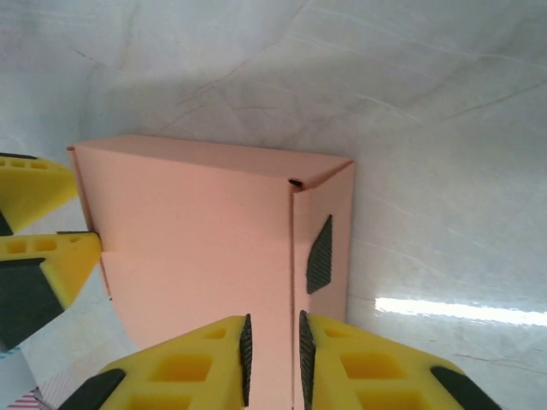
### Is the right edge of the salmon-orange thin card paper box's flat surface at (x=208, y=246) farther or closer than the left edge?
Closer

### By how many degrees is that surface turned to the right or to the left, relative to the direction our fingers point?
34 deg to the left

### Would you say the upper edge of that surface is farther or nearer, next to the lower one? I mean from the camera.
Nearer

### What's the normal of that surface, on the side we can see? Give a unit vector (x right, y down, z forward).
(-0.55, 0.30, -0.78)

